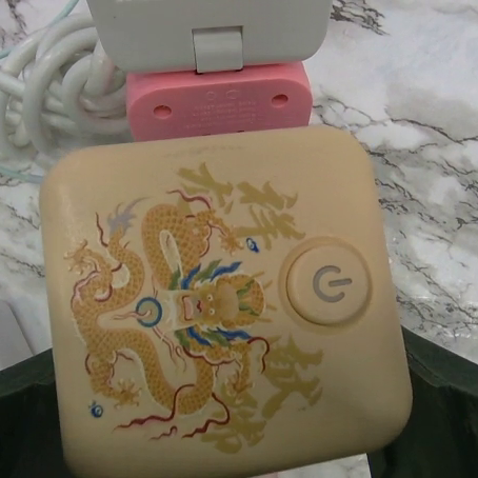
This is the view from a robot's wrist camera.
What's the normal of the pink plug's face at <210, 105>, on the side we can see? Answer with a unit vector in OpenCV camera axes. [0.02, 0.86, -0.50]
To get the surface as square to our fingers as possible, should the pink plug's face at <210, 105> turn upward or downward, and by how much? Turn it up by 12°
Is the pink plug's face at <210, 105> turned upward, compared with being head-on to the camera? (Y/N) N
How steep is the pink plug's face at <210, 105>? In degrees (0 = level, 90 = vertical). 64°
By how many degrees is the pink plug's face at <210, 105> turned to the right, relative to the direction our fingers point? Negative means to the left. 3
